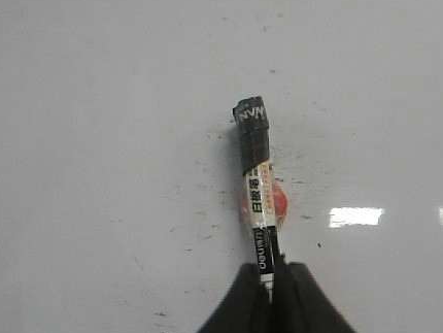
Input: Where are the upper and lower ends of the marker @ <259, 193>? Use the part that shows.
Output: <247, 97> and <271, 289>
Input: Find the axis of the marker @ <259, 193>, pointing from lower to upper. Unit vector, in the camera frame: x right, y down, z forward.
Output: x=-0.11, y=-0.98, z=0.17
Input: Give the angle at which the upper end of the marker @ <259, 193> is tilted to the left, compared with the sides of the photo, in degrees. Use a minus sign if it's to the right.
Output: 7
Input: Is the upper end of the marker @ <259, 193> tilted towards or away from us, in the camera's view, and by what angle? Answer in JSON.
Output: {"direction": "away", "degrees": 7}
